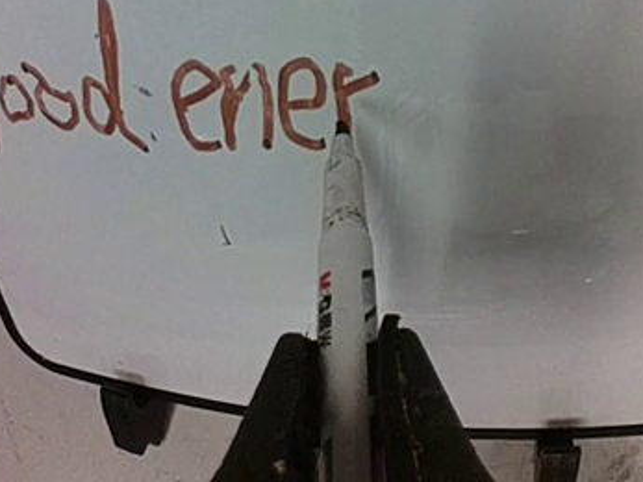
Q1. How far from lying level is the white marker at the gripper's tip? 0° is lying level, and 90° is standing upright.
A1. 27°.

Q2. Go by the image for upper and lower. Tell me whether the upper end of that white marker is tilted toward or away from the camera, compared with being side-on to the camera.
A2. Away.

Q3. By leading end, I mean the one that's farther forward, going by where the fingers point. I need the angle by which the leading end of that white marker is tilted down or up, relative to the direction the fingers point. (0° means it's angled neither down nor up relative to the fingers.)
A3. Down by 5°.

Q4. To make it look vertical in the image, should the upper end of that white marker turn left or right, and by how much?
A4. 0°.

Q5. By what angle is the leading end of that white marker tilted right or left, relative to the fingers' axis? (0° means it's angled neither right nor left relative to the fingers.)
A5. 0°.

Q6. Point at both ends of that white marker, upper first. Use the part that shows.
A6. (345, 123) and (346, 481)

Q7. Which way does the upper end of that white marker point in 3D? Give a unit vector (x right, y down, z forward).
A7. (0.03, -0.64, 0.77)

